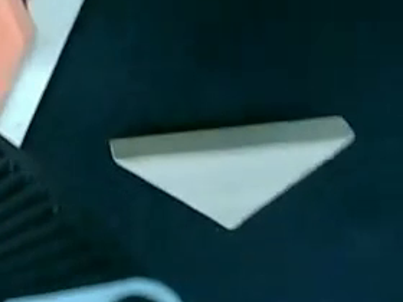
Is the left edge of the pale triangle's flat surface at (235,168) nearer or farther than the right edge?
Nearer

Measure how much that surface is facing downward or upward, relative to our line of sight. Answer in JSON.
{"direction": "down", "degrees": 51}

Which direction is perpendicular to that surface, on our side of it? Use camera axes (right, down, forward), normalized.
[0.24, 0.74, -0.63]

